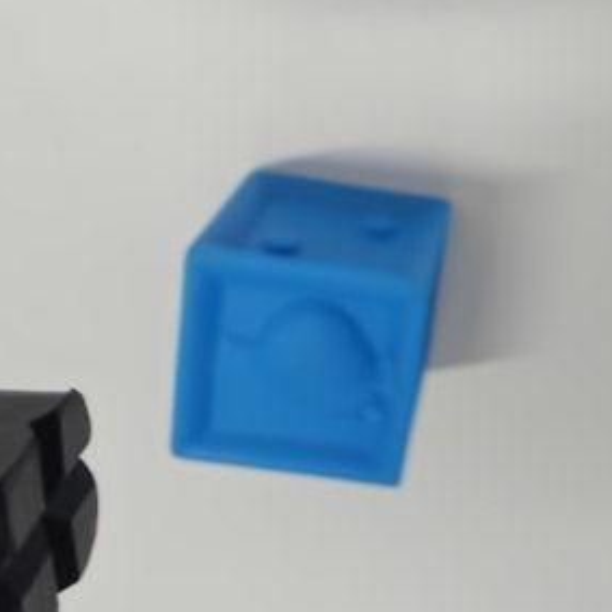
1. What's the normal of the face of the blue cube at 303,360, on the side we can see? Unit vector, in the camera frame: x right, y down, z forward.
[-0.21, 0.43, -0.88]
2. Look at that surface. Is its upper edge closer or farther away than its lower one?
closer
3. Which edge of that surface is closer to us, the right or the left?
right
